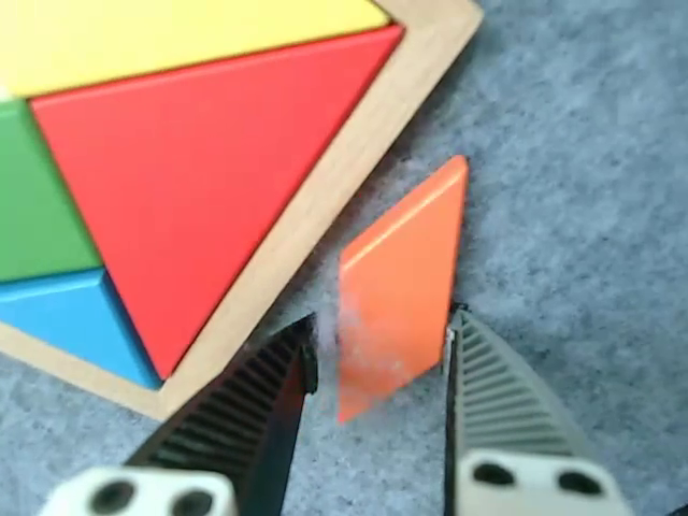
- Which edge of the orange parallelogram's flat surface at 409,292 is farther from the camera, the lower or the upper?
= the lower edge
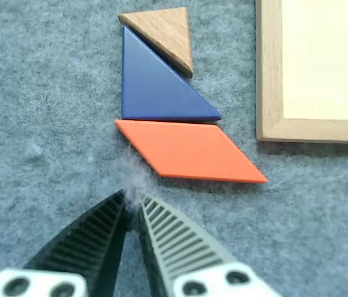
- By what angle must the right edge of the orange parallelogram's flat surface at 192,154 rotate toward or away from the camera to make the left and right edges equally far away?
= turn it toward the camera by 6 deg
